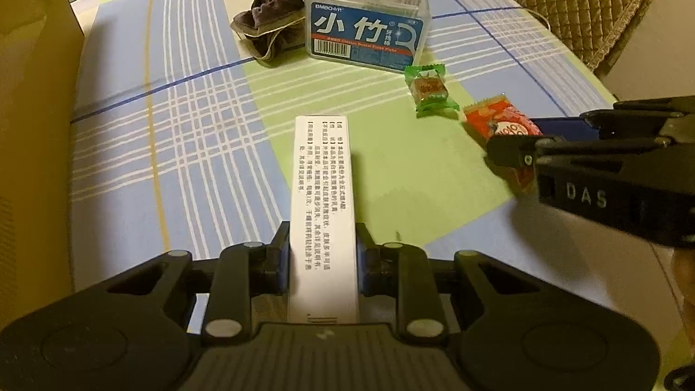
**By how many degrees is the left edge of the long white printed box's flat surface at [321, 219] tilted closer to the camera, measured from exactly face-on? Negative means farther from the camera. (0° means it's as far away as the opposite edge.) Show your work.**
Normal (right, down, forward): (0.07, -0.46, -0.88)
Result: 0

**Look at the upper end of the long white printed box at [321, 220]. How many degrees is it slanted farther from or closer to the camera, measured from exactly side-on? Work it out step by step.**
Ends: upper [322, 115]; lower [320, 323]
Axis, lower to upper (right, down, forward): (-0.03, -0.89, 0.46)
Result: farther by 26 degrees

